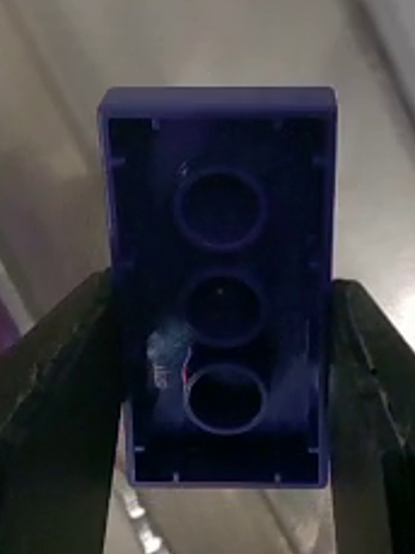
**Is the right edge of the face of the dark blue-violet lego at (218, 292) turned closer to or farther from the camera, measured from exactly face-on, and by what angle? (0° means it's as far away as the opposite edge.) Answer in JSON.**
{"direction": "closer", "degrees": 3}

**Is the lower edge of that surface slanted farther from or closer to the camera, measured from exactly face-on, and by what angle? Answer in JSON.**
{"direction": "farther", "degrees": 25}

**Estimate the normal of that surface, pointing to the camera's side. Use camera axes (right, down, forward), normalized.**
(-0.05, 0.41, -0.91)

